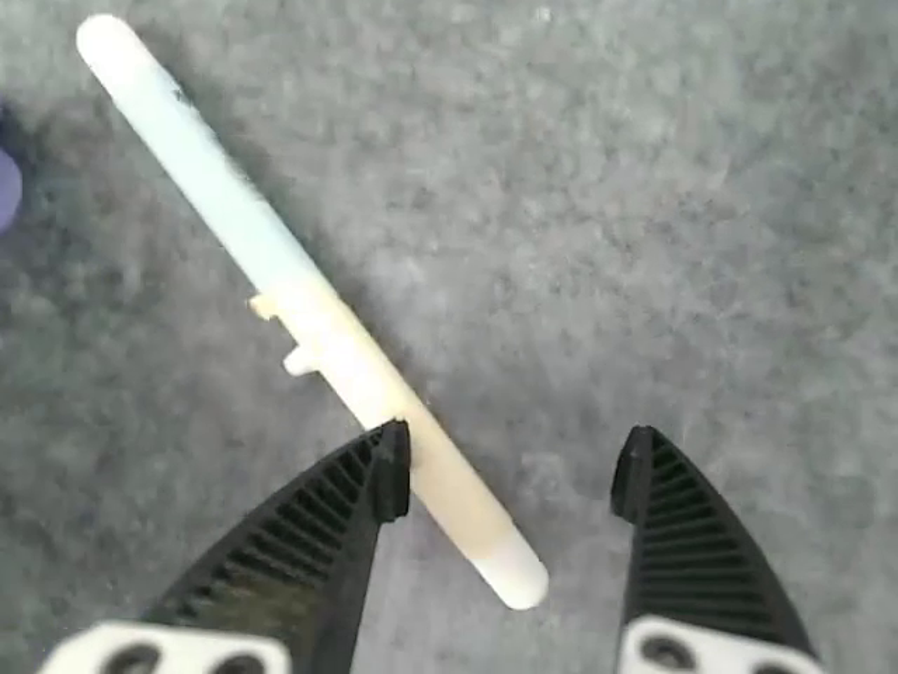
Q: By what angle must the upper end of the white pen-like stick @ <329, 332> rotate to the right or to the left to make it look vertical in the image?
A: turn it right by 39 degrees
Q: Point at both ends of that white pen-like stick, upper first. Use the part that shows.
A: <81, 23> and <542, 598>
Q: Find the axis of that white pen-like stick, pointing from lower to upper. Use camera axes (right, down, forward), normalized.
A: [-0.63, -0.78, 0.03]
